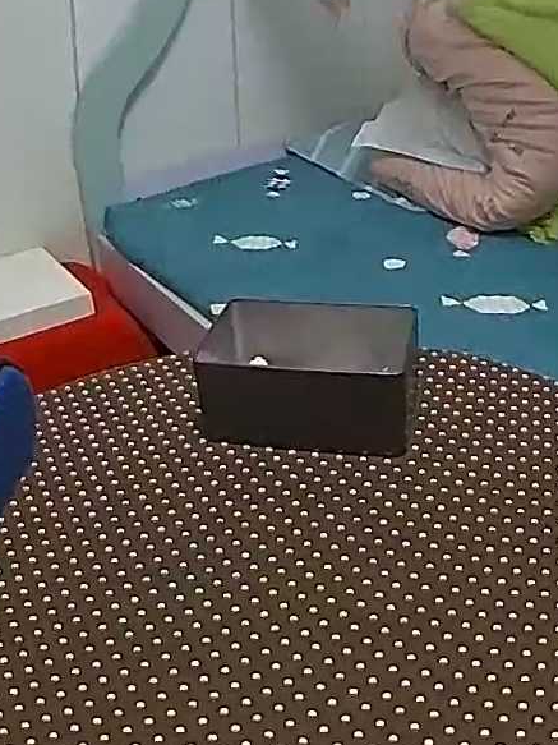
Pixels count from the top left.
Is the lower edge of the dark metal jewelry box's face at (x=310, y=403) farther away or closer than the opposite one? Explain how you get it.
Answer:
Normal (right, down, forward): x=-0.25, y=0.54, z=-0.80
Result: farther away
